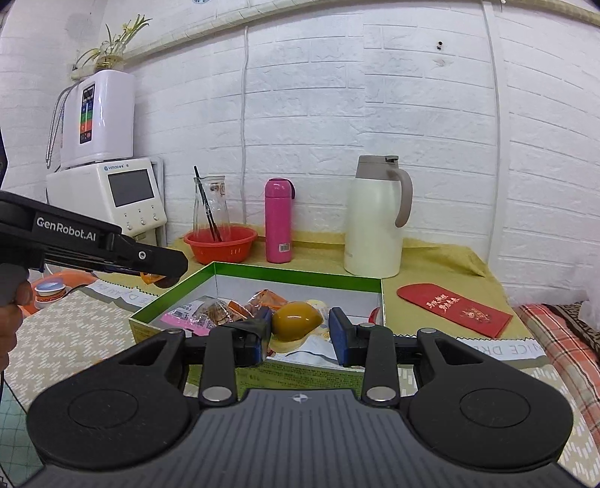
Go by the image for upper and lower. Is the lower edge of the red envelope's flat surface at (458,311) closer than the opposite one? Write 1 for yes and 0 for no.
1

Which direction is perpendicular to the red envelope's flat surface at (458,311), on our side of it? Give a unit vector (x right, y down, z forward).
x=-0.01, y=-0.96, z=-0.27

